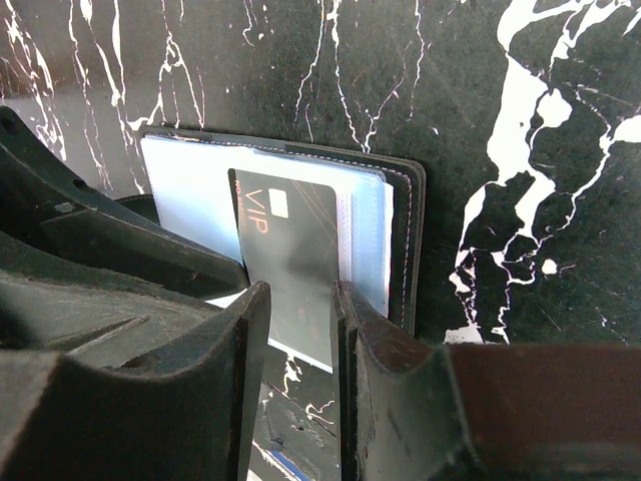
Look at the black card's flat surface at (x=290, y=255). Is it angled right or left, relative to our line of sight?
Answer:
left
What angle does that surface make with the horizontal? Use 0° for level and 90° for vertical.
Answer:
2 deg
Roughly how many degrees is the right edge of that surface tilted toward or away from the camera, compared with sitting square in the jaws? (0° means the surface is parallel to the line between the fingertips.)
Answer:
toward by 37 deg
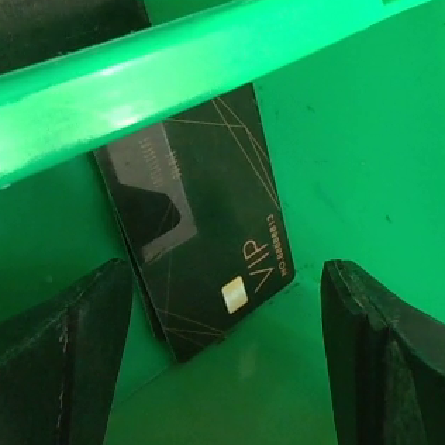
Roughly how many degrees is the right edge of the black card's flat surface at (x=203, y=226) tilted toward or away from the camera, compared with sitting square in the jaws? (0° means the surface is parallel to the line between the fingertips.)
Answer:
away by 38 deg
